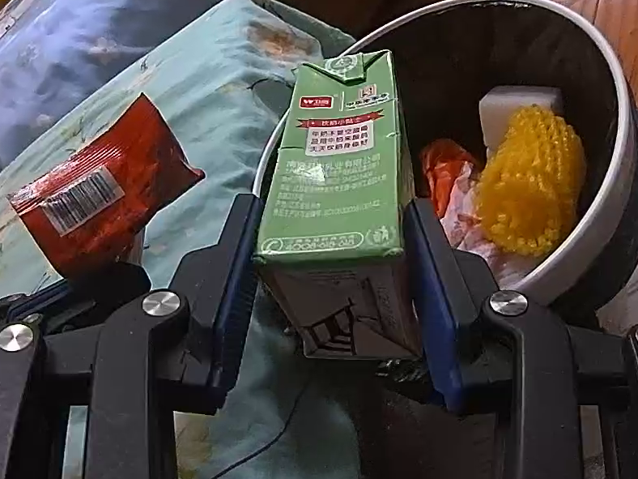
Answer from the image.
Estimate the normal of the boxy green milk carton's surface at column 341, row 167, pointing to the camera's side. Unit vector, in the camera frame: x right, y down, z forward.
(-0.18, -0.63, -0.76)
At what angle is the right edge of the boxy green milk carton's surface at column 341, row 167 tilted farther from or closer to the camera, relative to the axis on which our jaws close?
10 deg closer
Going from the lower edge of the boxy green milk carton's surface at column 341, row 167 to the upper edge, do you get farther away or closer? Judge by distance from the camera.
Farther away
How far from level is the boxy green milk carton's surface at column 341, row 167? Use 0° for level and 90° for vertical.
23 deg
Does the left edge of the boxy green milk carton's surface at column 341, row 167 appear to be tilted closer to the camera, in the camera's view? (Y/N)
N
